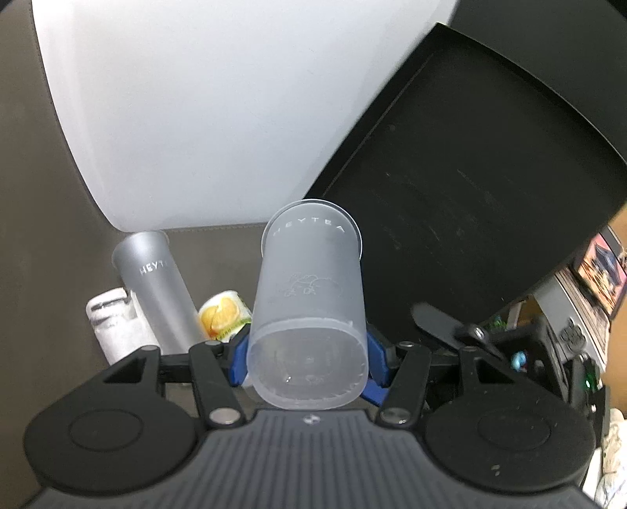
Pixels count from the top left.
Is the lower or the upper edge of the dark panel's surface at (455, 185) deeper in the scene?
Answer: the upper edge
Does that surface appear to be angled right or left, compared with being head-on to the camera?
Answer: left
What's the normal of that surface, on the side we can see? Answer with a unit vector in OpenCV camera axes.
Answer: (-0.81, -0.07, -0.59)
